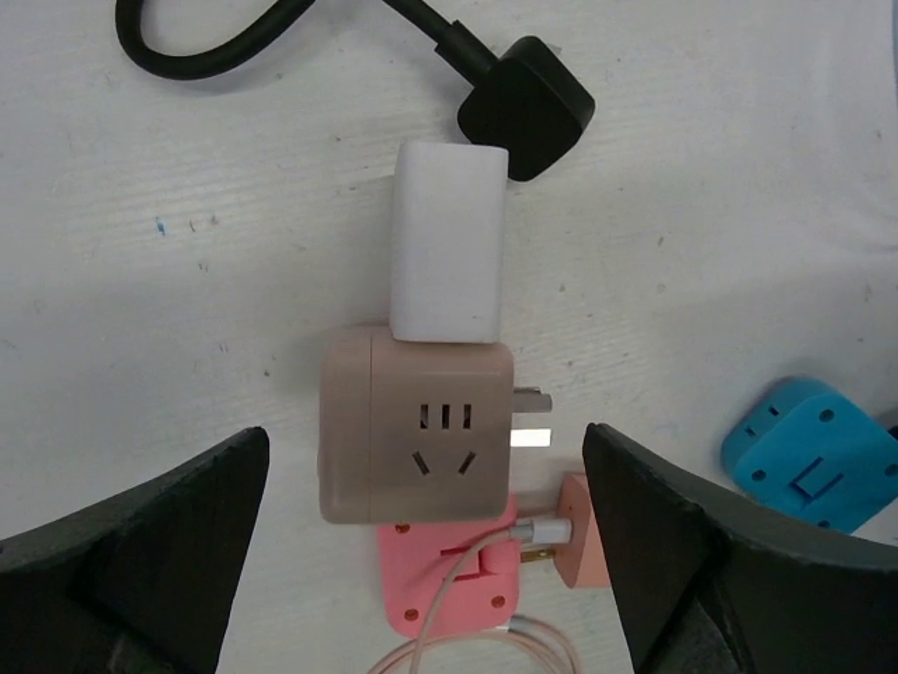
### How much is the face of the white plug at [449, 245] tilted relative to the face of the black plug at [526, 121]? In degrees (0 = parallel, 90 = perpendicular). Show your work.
Normal (right, down, forward): (0.11, 0.14, -0.98)
Other normal: (-0.39, 0.68, -0.62)
Result: 49 degrees

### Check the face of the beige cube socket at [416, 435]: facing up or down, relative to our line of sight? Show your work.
Normal (right, down, forward): (0.11, 0.14, -0.98)
Result: down

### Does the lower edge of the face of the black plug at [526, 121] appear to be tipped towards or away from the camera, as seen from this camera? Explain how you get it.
Normal (right, down, forward): (-0.39, 0.68, -0.62)
Result: away

